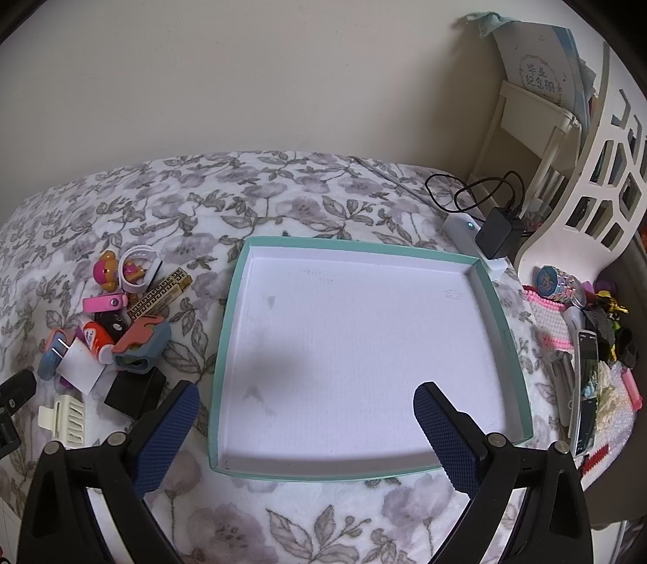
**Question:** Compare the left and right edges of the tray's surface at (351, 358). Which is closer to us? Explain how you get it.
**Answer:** Normal (right, down, forward): (0.11, -0.62, -0.78)
Result: left

